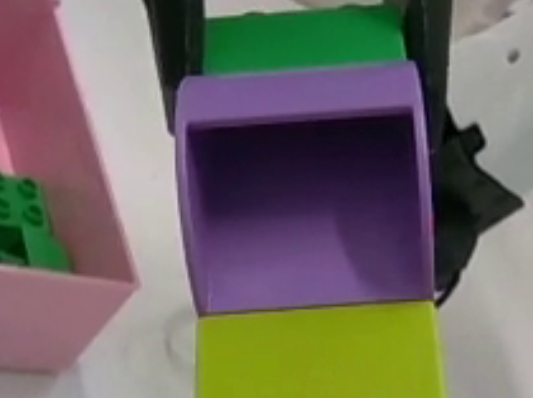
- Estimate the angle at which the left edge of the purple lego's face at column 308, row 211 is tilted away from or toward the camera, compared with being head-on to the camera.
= away by 4°
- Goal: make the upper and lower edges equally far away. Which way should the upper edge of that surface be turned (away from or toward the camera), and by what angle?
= turn it toward the camera by 16°
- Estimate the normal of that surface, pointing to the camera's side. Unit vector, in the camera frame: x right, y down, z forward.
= (-0.11, -0.29, -0.95)
